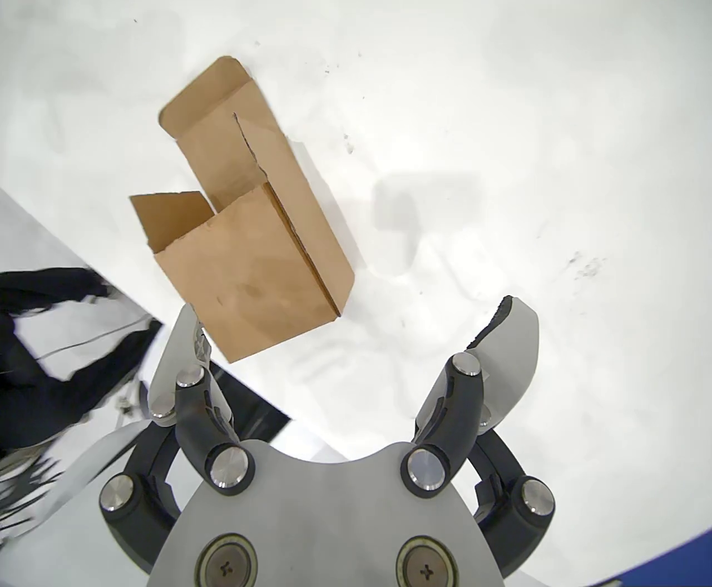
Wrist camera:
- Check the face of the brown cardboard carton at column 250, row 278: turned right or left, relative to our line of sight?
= left
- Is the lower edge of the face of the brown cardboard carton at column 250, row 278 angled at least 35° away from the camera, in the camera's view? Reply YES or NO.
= NO
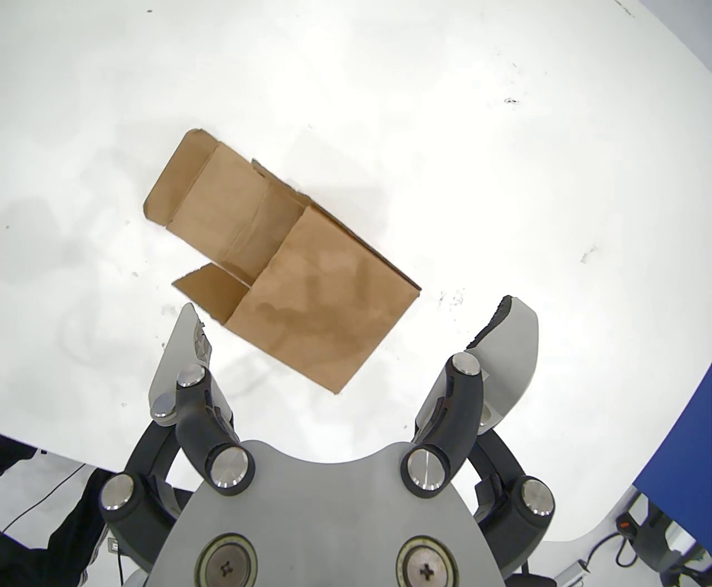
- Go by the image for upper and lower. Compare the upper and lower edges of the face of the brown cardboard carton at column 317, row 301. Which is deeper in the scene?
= lower
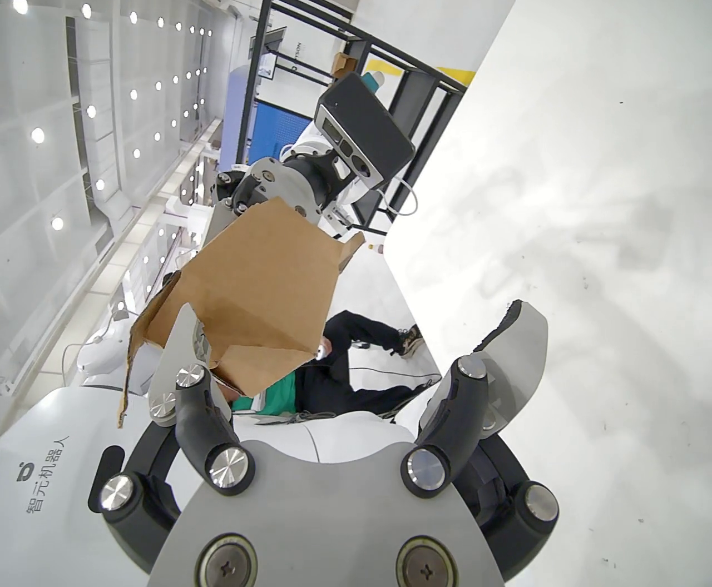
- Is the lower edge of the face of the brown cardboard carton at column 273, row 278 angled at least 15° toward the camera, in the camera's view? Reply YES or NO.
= YES
